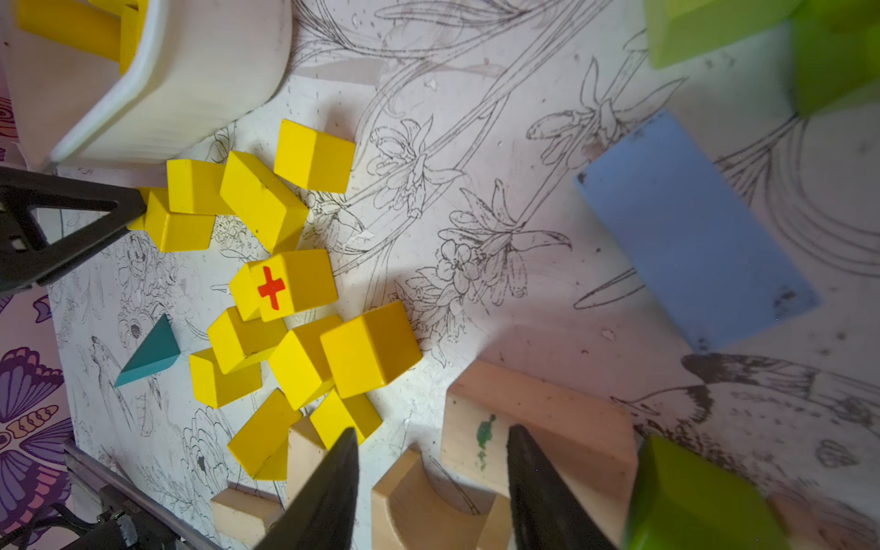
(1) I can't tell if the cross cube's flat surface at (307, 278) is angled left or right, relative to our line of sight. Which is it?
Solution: Right
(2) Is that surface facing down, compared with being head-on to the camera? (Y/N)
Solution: N
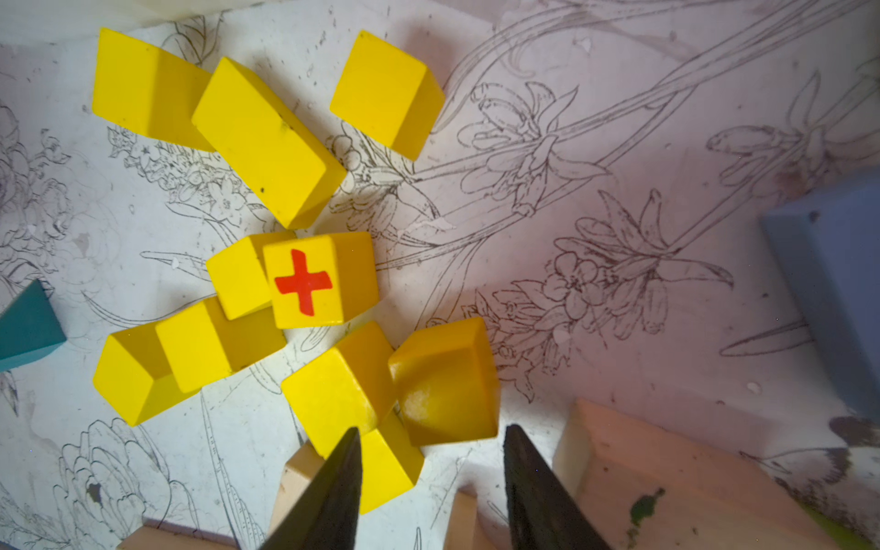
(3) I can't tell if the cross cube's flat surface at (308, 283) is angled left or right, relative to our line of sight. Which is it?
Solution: Left
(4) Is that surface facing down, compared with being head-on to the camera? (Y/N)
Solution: Y
